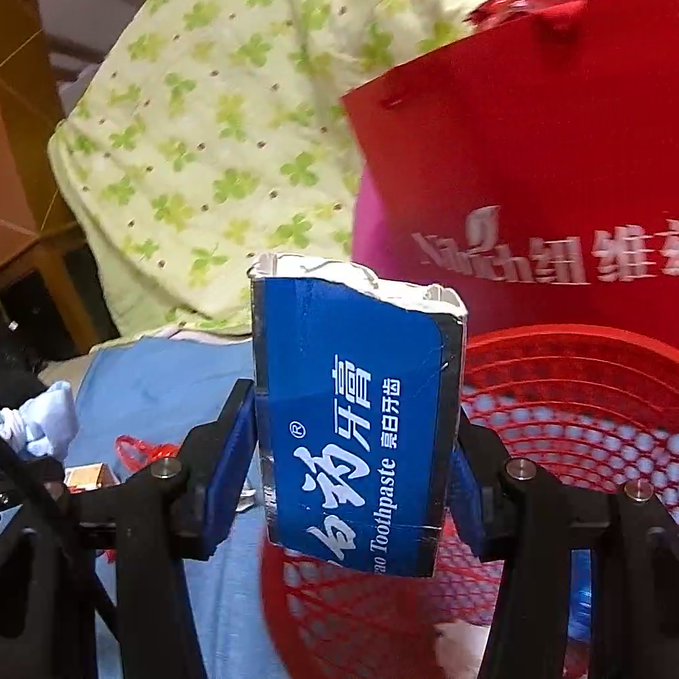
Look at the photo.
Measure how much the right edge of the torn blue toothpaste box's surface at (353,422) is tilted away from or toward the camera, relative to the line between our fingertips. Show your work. Normal (right, down, forward): x=-0.30, y=0.25, z=-0.92
Line between the fingertips: x=1.00, y=0.00, z=0.01
Result: toward the camera by 18 degrees
